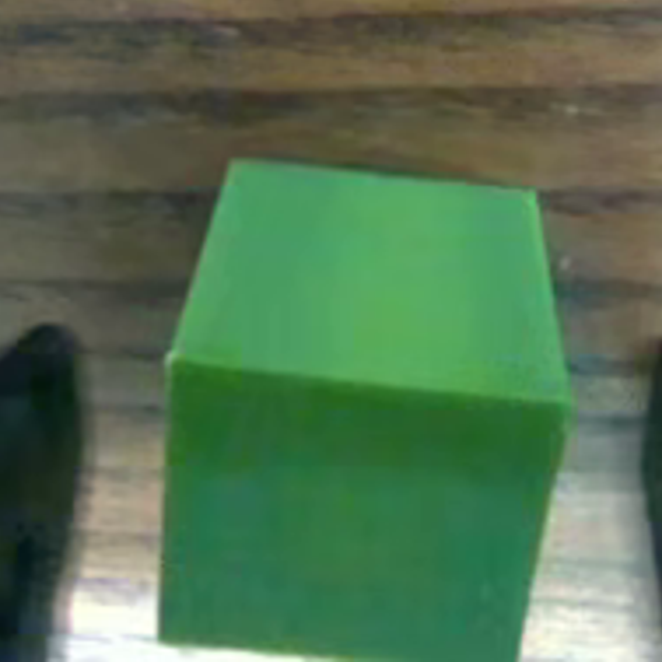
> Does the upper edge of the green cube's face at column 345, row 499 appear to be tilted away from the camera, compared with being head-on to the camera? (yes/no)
No
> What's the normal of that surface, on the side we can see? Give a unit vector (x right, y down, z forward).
(-0.05, 0.49, -0.87)
